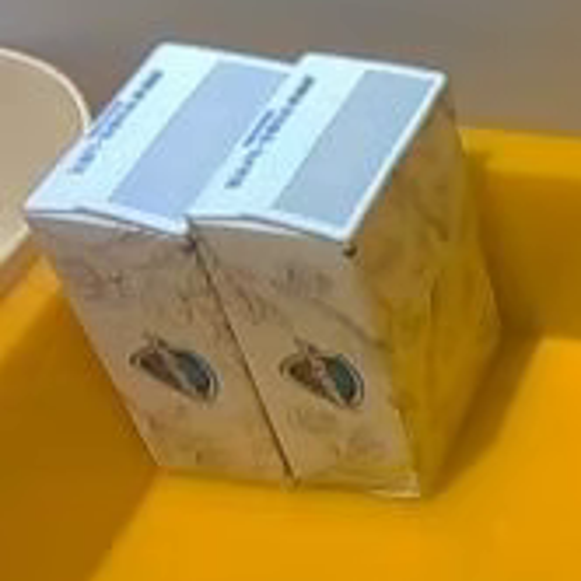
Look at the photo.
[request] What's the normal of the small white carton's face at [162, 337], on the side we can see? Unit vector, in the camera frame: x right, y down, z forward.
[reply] x=-0.40, y=0.72, z=-0.58
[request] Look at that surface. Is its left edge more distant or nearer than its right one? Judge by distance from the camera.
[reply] More distant.
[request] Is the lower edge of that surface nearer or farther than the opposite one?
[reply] Farther.
